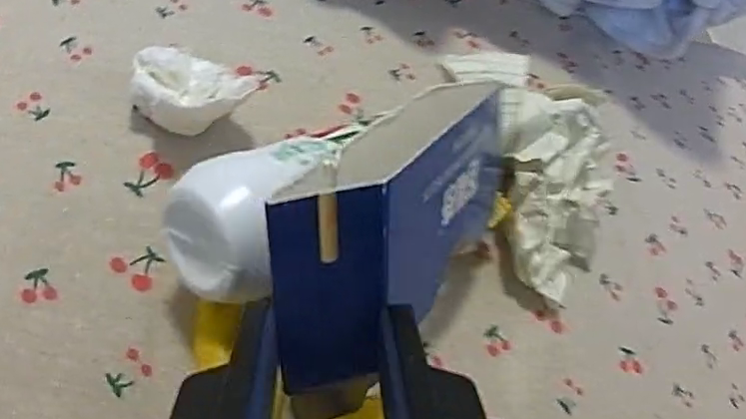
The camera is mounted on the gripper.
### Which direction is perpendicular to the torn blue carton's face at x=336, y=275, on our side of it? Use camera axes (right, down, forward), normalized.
[0.25, 0.38, -0.89]

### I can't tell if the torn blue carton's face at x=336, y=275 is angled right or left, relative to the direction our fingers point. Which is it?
Right.

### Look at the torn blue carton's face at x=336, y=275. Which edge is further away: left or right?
The right edge.

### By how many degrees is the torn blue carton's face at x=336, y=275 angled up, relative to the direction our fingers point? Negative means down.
-4

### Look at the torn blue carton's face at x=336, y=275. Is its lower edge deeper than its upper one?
Yes.

